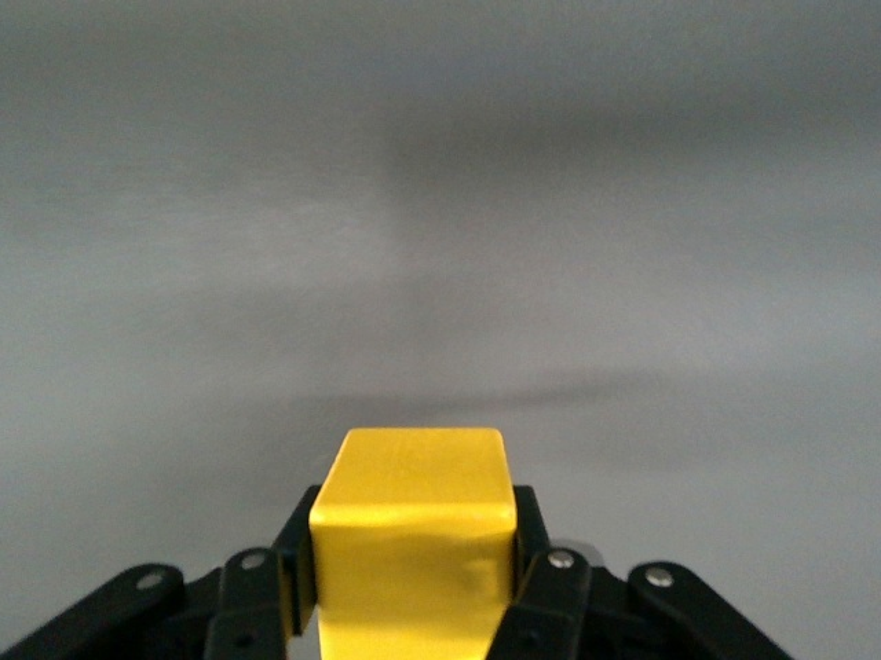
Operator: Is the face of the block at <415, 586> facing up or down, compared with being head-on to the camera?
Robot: down
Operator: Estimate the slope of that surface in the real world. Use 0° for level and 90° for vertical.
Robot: 4°
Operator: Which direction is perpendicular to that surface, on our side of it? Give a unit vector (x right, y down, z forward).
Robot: [0.02, 0.23, -0.97]
